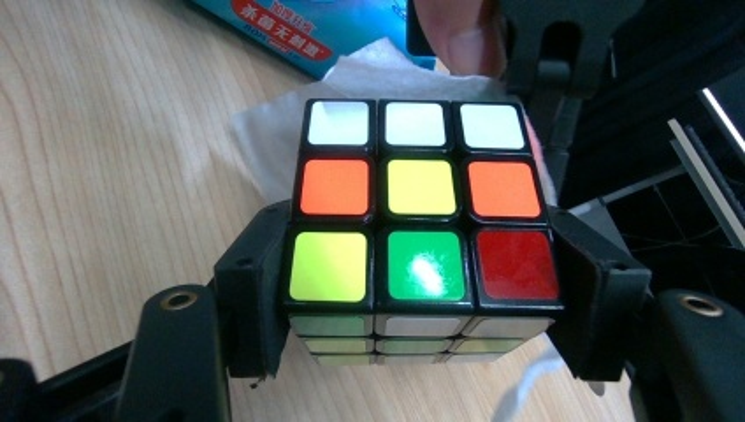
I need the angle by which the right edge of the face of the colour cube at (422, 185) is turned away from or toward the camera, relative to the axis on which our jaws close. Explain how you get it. Normal (right, down, forward): x=-0.03, y=-0.41, z=-0.91
Line between the fingertips: x=1.00, y=0.01, z=0.01
Result: 2 degrees toward the camera
